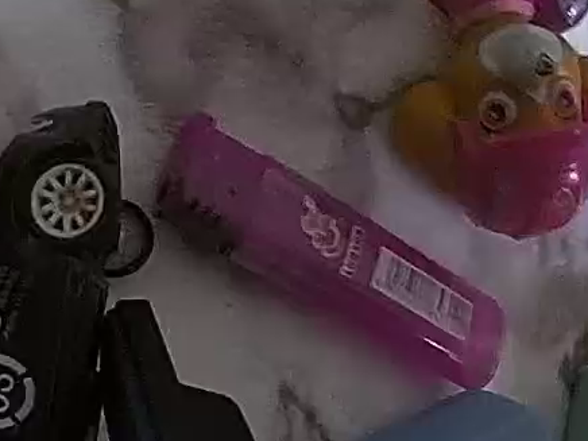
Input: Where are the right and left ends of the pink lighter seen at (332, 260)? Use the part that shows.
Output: (499, 366) and (162, 155)
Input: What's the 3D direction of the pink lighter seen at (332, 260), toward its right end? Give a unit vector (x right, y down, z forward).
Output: (0.77, 0.48, 0.41)
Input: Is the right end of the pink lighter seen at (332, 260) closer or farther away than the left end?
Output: farther away
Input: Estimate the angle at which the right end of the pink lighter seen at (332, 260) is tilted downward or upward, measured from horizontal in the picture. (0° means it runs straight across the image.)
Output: down by 32 degrees
